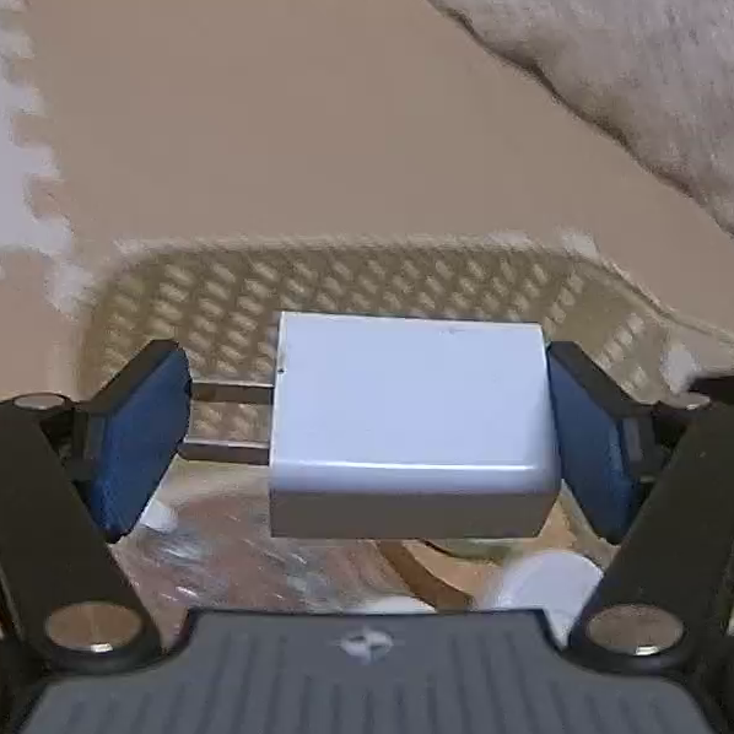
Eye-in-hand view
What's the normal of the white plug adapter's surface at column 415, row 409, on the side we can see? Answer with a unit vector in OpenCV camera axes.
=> x=0.02, y=-0.53, z=-0.85
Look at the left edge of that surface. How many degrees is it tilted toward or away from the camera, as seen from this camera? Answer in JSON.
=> {"direction": "toward", "degrees": 4}
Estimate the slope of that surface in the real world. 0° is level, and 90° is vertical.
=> 22 degrees
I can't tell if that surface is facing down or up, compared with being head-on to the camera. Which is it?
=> up
